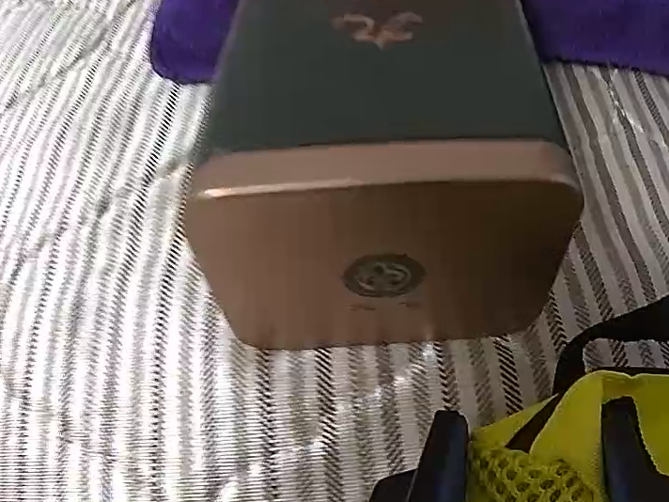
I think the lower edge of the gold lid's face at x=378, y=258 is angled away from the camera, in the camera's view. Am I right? yes
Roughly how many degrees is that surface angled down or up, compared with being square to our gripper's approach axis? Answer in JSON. {"direction": "down", "degrees": 42}
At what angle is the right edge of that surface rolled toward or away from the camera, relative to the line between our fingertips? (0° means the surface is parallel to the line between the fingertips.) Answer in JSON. {"direction": "away", "degrees": 11}
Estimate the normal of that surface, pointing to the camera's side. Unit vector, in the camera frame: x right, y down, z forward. (0.00, 0.80, -0.61)
